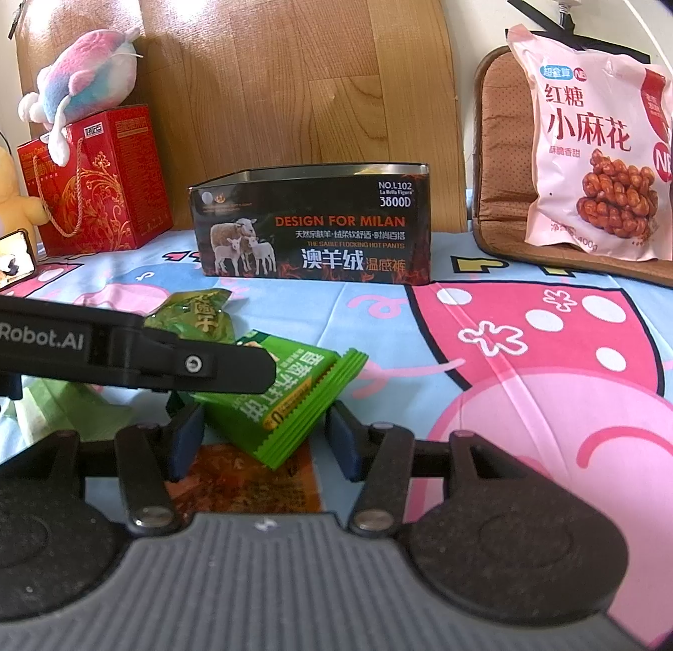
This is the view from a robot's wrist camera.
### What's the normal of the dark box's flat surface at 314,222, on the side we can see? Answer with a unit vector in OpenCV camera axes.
x=-0.23, y=0.48, z=-0.85

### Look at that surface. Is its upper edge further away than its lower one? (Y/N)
N

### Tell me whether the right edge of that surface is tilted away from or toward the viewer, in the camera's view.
toward

